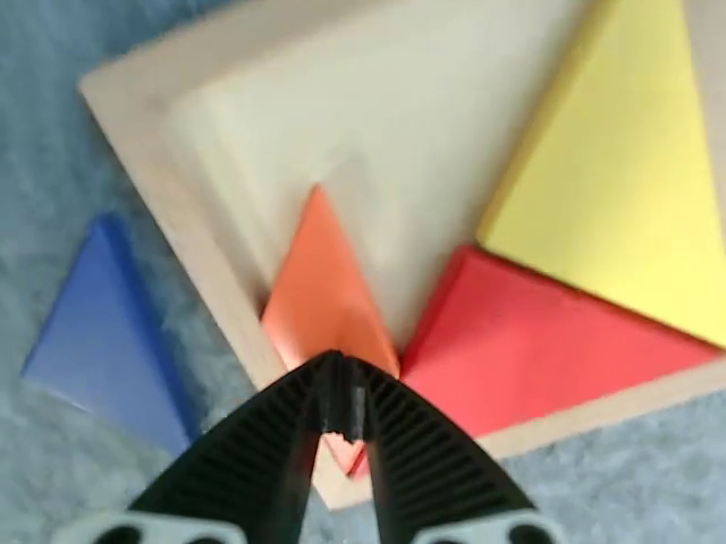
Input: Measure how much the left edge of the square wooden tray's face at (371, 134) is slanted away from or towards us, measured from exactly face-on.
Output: 0 degrees
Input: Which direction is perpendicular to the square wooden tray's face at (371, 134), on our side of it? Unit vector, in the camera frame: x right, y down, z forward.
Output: (-0.01, 0.37, -0.93)
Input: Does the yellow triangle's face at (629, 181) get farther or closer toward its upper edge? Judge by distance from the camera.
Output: Closer
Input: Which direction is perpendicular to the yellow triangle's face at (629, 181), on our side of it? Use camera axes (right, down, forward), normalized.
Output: (0.00, 0.35, -0.94)
